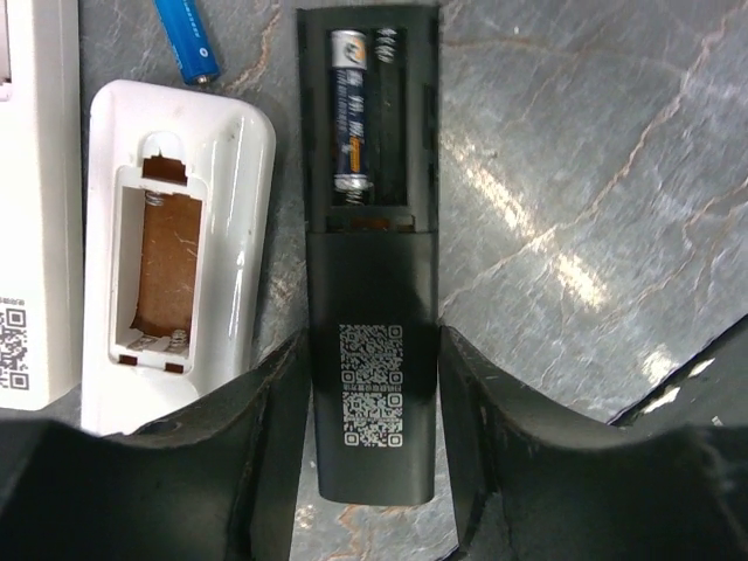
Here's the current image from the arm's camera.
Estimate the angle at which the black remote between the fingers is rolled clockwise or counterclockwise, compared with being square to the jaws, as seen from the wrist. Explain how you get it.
Ends: upper (369, 3); lower (372, 506)
Axis, lower to upper (right, down, forward): (-0.01, -0.99, -0.13)
Fingers: (0.00, -0.76, 0.65)
Result: 0 deg
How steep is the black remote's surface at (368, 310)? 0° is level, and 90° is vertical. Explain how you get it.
Normal (right, down, forward): (-0.06, 0.13, -0.99)
Up: (-0.01, 0.22, -0.98)
Result: 6 deg
